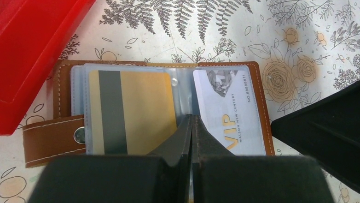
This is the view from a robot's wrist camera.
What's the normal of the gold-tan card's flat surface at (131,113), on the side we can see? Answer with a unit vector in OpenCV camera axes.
(0.42, -0.16, -0.89)
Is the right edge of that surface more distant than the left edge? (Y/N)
Y
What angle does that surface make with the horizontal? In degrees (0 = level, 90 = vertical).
10°
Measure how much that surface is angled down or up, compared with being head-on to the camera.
Up by 6°
